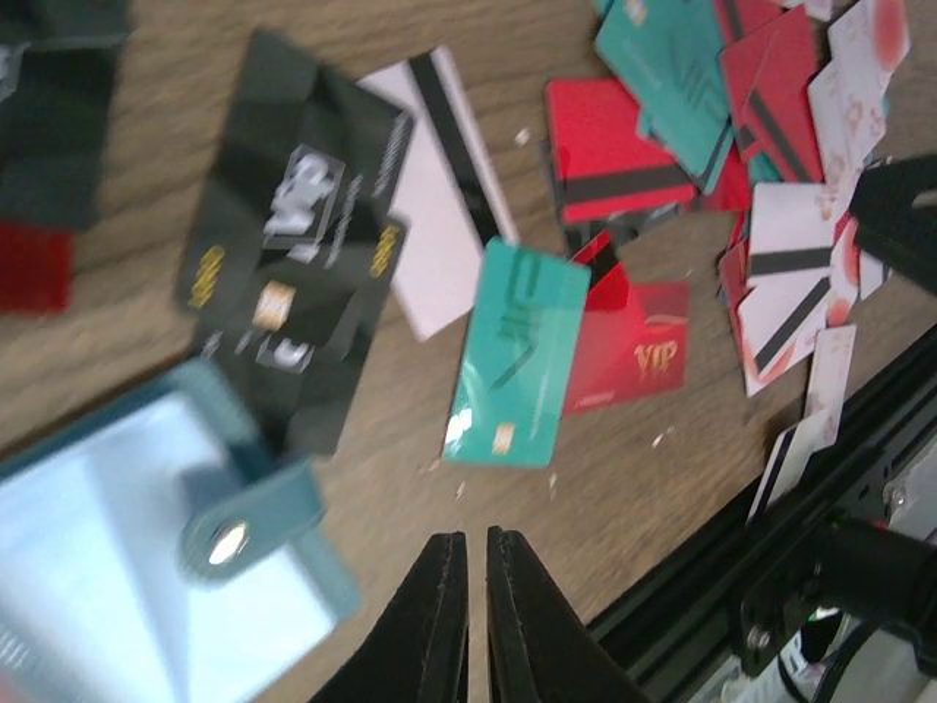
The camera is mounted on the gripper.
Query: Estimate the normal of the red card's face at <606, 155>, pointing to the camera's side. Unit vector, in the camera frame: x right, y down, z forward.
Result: (0.54, 0.12, -0.83)
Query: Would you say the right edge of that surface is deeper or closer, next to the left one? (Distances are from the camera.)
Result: Deeper
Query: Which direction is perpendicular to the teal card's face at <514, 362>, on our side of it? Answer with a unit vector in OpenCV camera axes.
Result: (0.53, 0.14, -0.83)
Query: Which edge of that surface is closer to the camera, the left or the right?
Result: Left
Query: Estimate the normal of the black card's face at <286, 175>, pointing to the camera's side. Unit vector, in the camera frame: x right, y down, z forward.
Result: (0.54, 0.13, -0.83)
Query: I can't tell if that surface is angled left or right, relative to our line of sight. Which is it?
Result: Right
